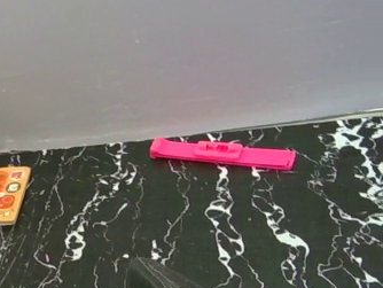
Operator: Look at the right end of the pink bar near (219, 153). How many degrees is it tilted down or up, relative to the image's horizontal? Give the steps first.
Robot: Ends: right (294, 160); left (150, 147)
Result: Down by 5°.
